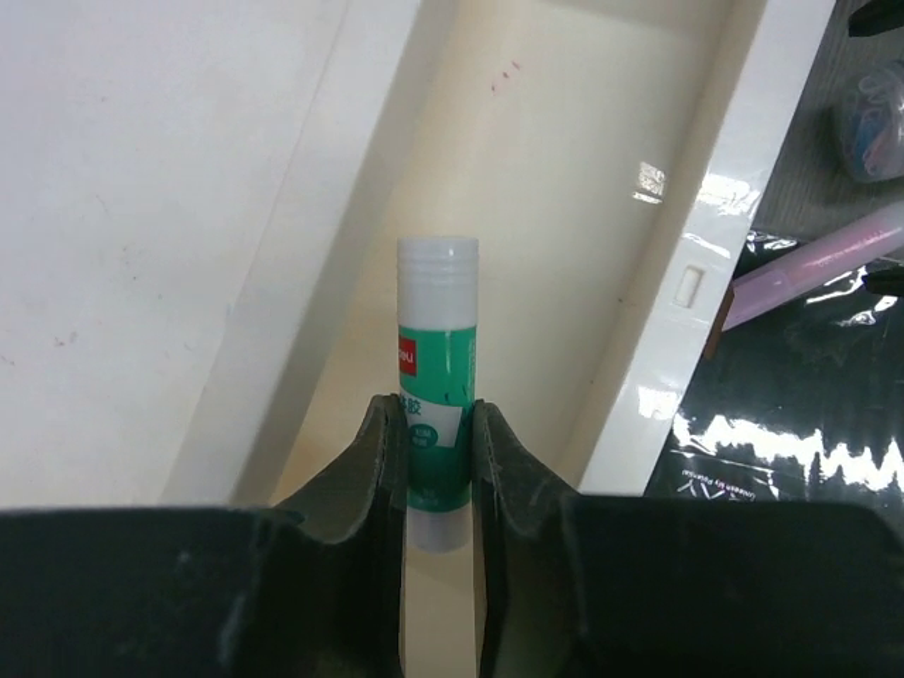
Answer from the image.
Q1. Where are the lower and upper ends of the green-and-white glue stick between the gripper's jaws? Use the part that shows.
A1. 439,551 and 433,237

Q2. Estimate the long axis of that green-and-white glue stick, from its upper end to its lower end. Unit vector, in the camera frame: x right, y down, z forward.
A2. (0.01, 0.98, 0.18)

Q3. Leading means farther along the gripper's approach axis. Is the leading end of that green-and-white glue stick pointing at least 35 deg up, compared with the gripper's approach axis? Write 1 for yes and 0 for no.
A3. 1

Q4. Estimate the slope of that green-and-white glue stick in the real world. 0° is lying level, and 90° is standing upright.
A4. 13 deg

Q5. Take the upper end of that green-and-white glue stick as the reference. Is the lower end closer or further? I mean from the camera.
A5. further

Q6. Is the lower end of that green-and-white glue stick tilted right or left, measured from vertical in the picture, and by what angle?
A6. right by 1 deg

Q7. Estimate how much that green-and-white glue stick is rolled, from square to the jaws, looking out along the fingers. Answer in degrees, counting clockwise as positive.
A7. -1

